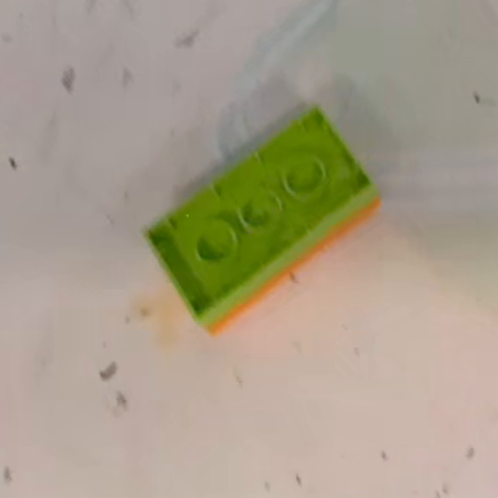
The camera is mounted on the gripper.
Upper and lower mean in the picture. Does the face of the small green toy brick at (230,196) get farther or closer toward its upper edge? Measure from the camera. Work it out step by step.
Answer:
Normal (right, down, forward): [-0.16, -0.21, -0.96]
Result: farther
